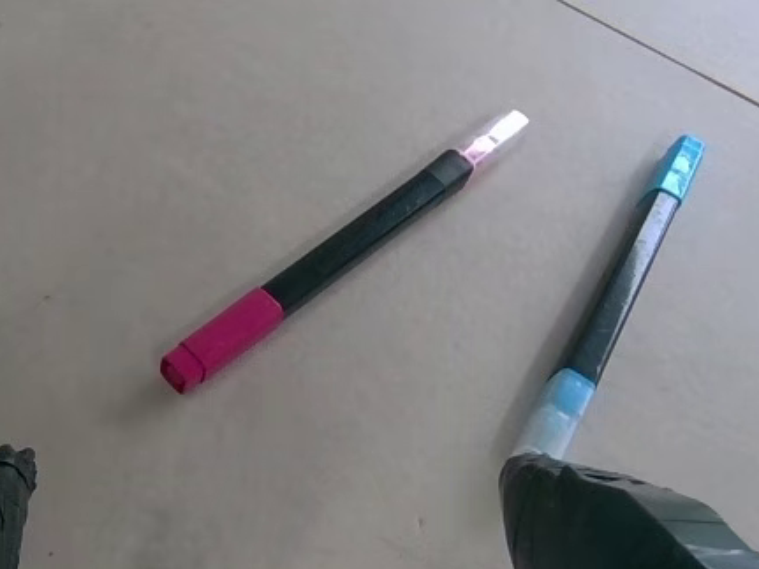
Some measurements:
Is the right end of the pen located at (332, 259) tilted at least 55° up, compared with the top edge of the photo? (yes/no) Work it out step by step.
Ends: right (524, 114); left (168, 383)
Result: no

